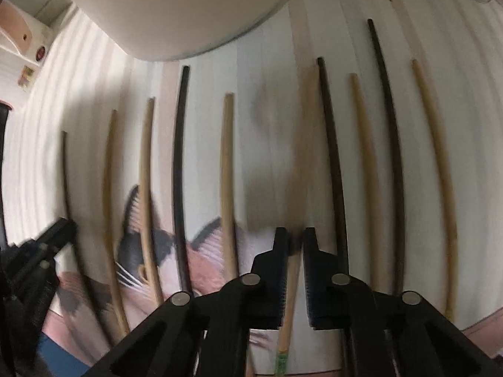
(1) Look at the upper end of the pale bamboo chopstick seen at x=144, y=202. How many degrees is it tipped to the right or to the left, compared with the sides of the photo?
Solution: 2 deg to the left
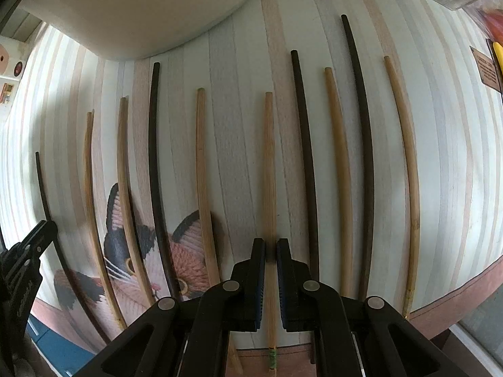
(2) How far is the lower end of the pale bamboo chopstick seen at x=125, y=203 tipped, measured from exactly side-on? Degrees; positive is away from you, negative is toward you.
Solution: 10
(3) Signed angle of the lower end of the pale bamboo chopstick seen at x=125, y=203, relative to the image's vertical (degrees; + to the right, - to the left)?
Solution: 7
